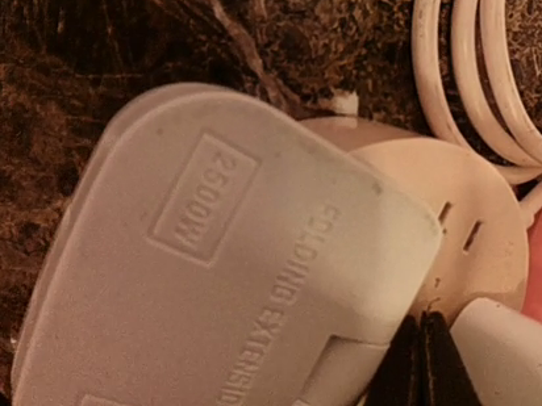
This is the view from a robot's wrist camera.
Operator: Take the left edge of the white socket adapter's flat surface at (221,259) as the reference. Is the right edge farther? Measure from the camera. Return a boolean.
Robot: True
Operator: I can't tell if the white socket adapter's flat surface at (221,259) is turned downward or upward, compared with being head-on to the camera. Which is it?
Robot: Downward.
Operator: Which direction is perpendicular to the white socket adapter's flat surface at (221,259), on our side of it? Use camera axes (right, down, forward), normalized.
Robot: [0.39, 0.28, -0.88]
